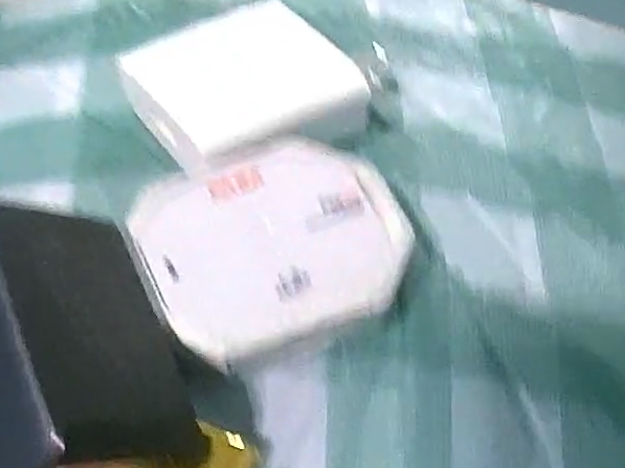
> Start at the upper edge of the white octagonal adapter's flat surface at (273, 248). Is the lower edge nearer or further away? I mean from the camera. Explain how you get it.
Normal (right, down, forward): x=0.04, y=-0.52, z=-0.85
Result: Nearer
